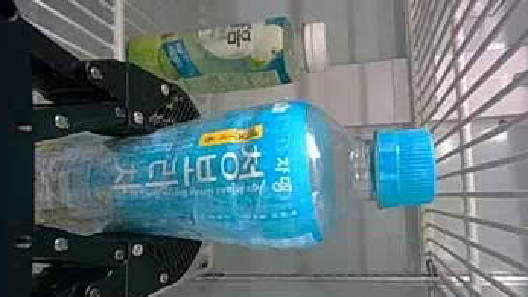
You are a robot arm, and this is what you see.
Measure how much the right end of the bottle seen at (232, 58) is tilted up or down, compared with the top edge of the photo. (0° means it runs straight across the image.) 5° up.
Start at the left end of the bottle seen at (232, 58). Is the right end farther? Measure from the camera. Nope.
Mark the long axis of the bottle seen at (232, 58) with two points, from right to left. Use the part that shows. (326, 50) and (130, 67)
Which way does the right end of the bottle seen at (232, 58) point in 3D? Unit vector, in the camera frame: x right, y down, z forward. (0.97, -0.06, -0.24)
